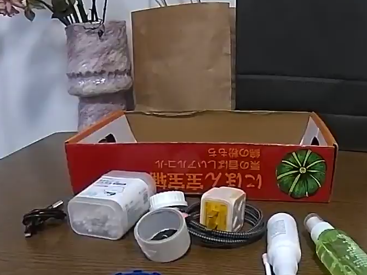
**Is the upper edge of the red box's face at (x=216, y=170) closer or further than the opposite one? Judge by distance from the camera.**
closer

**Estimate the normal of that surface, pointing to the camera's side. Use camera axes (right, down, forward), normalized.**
[-0.17, 0.28, -0.94]

